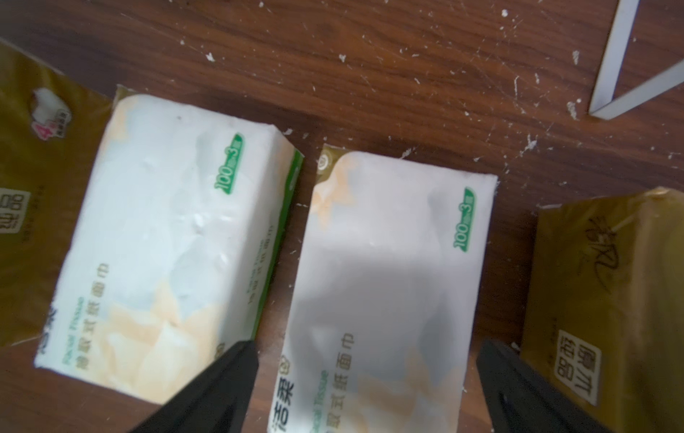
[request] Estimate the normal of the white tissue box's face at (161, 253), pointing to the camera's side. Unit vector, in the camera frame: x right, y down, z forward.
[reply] x=-0.02, y=-0.08, z=-1.00
